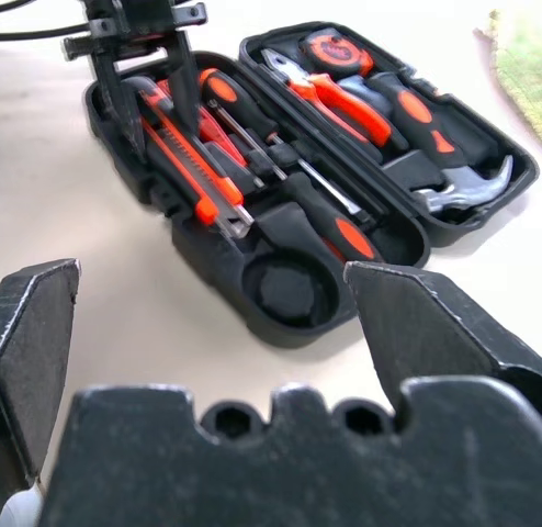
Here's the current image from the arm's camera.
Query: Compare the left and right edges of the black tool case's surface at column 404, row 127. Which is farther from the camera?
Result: the right edge
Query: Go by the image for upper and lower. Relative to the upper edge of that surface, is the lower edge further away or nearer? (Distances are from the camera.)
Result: nearer
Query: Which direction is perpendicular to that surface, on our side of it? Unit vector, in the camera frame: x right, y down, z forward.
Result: (0.29, -0.55, -0.78)
